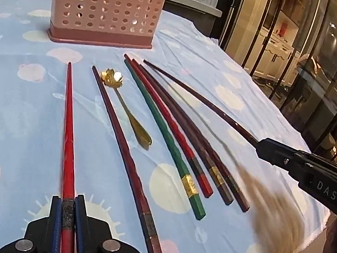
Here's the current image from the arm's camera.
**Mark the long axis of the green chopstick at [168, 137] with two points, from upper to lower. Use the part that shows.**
[125, 59] and [201, 219]

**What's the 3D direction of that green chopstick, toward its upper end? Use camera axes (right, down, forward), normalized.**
[-0.37, -0.70, 0.61]

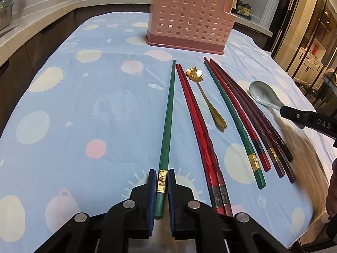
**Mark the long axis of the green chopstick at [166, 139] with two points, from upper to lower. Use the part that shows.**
[174, 59] and [157, 219]

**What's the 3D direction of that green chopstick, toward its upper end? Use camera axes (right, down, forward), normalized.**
[0.07, -0.75, 0.66]

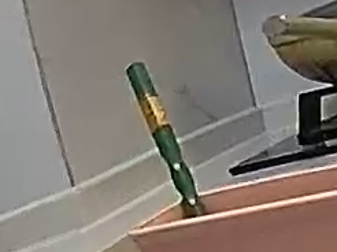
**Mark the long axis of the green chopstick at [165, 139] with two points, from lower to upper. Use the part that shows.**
[199, 216] and [132, 63]

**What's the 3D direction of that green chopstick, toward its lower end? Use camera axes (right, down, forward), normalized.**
[0.38, 0.82, -0.44]

